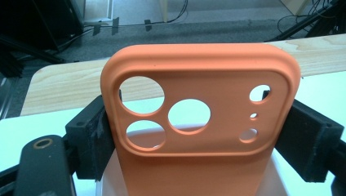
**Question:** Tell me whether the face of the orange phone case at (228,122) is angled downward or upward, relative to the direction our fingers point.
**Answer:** Downward.

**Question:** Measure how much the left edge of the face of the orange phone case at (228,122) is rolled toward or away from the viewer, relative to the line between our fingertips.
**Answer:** 0 degrees.

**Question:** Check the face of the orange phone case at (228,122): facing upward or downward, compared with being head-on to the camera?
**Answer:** Downward.

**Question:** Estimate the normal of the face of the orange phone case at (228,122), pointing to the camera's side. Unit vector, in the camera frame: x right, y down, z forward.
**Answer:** x=-0.01, y=0.49, z=-0.87

